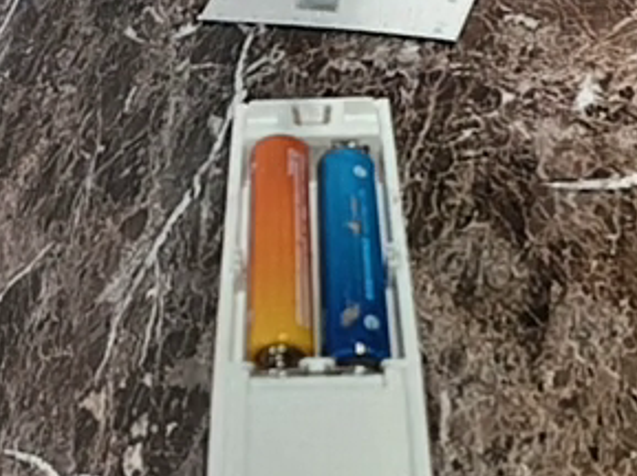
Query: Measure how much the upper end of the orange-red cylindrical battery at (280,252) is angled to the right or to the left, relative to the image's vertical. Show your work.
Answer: Ends: upper (277,137); lower (283,366)
Result: left by 1 degree
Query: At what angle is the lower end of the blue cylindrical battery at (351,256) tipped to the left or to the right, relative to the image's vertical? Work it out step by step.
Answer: Ends: lower (354,365); upper (348,146)
Result: right by 2 degrees
